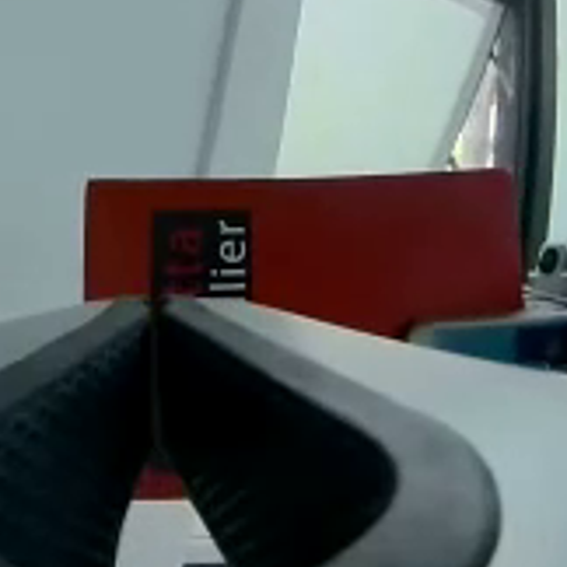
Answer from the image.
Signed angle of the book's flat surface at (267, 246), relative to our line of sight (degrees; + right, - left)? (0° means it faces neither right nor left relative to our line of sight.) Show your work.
Normal (right, down, forward): x=0.27, y=0.12, z=-0.95
Result: 14

